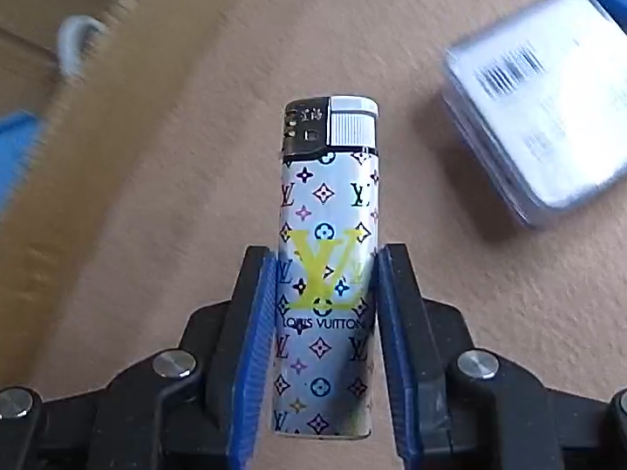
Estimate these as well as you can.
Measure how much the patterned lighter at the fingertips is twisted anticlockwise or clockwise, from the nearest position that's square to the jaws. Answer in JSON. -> {"direction": "none", "degrees": 0}
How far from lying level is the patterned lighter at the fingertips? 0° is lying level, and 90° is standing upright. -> 4°
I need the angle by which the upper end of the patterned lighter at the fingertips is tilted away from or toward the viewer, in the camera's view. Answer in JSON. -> {"direction": "away", "degrees": 5}
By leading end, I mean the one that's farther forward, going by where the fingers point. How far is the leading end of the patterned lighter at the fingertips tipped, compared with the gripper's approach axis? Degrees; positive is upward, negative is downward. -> 55
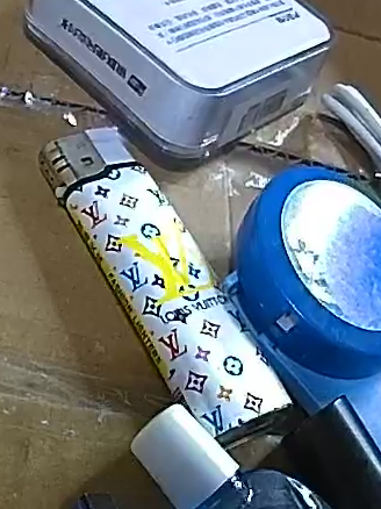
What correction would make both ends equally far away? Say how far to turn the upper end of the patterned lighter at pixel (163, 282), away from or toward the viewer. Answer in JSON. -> {"turn": "toward", "degrees": 27}
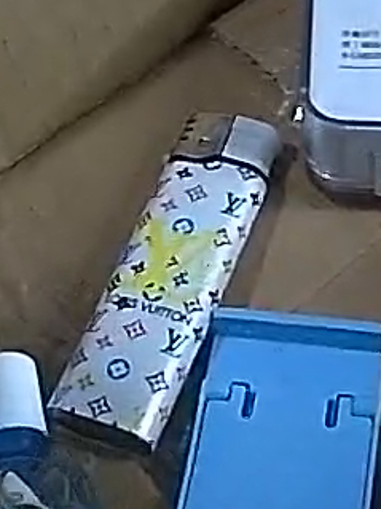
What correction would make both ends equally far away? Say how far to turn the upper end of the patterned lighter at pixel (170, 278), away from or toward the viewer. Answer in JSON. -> {"turn": "toward", "degrees": 30}
